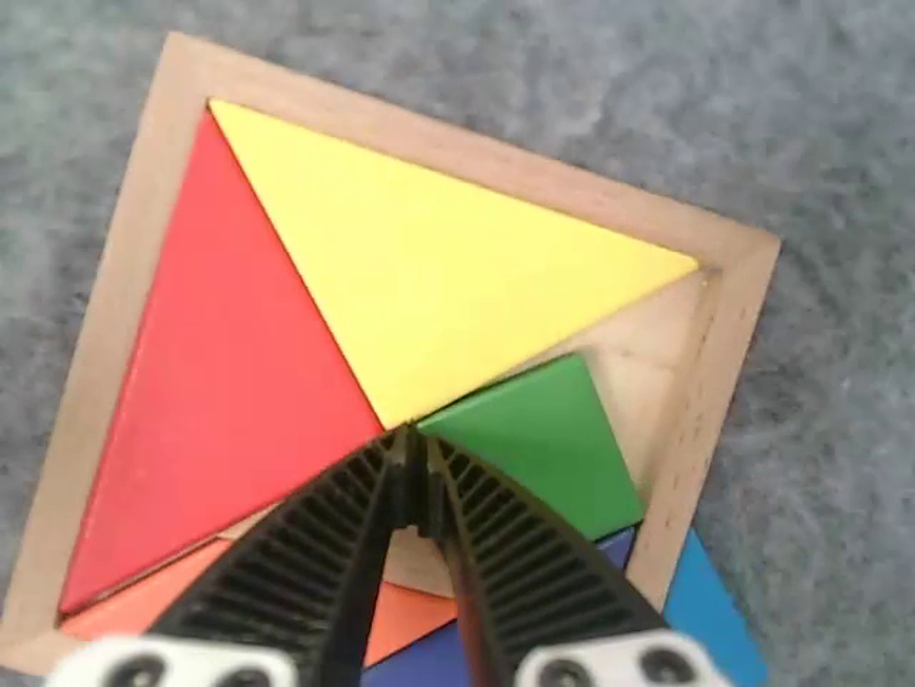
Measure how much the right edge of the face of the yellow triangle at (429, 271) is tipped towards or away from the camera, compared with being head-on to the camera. away by 2°
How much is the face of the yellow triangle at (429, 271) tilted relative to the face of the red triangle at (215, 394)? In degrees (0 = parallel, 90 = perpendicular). 1°
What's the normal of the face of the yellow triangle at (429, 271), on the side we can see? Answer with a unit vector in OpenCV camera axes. x=0.07, y=0.08, z=-0.99
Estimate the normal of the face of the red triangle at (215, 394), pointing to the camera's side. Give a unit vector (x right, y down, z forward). x=0.08, y=0.07, z=-0.99
